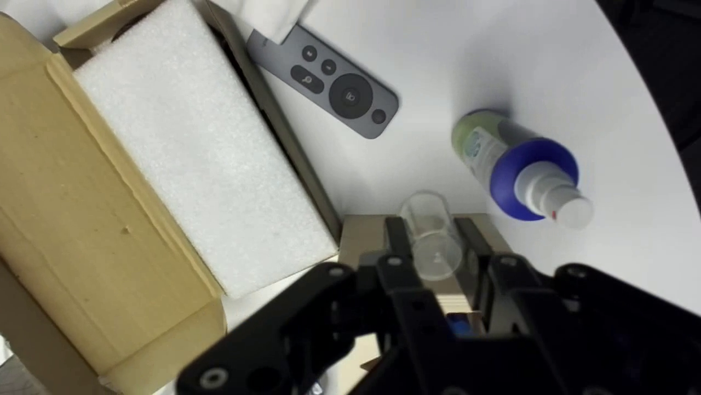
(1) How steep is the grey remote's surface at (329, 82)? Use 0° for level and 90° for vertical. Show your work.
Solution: Normal (right, down, forward): x=-0.04, y=0.34, z=-0.94
Up: x=-0.02, y=0.34, z=-0.94
Result: 1°
